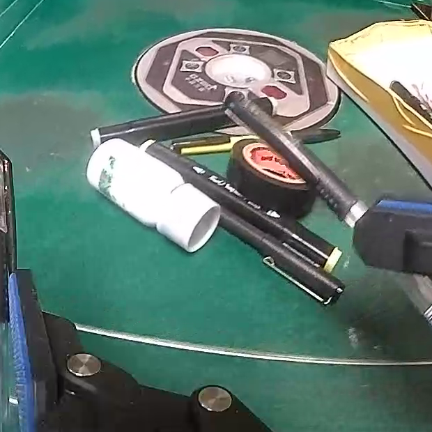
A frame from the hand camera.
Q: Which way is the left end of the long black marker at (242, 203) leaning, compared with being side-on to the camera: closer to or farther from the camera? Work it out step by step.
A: Ends: left (143, 144); right (336, 265)
Axis, right to left (right, down, forward): [-0.80, -0.50, 0.32]
Result: farther
